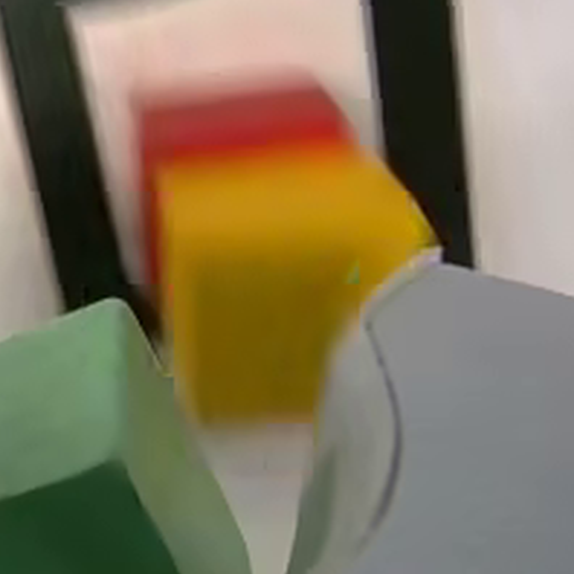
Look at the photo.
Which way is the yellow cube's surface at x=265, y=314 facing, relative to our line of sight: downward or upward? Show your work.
Normal (right, down, forward): x=0.19, y=0.39, z=-0.90
Result: Down
